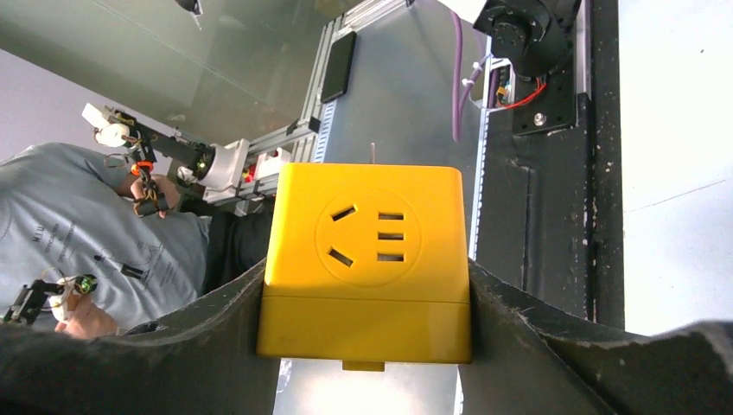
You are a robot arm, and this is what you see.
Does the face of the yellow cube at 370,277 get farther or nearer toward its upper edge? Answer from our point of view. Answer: farther
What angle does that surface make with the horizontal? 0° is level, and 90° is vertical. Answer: 42°
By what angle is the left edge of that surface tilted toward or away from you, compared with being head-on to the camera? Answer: toward by 1°
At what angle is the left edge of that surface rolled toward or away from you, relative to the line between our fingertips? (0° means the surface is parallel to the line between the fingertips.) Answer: toward by 1°
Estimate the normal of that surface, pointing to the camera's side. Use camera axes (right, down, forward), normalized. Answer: x=0.00, y=-0.38, z=-0.92
